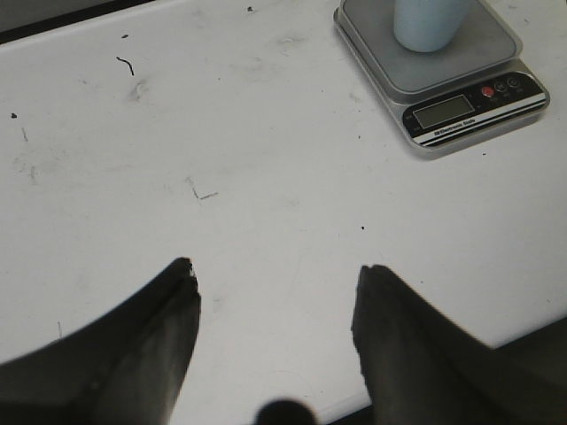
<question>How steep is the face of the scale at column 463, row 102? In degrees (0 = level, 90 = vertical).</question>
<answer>7°.</answer>
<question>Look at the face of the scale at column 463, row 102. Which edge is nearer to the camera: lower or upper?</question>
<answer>Lower.</answer>
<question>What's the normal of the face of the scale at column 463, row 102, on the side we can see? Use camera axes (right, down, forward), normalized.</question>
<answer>[0.02, -0.32, -0.95]</answer>
